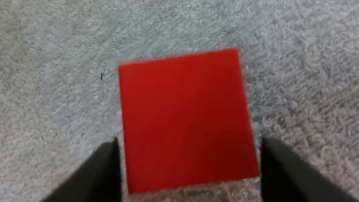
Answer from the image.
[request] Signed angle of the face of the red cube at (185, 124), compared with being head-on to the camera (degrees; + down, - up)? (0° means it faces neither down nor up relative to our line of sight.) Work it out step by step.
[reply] Normal (right, down, forward): (-0.02, -0.14, -0.99)
Result: -4
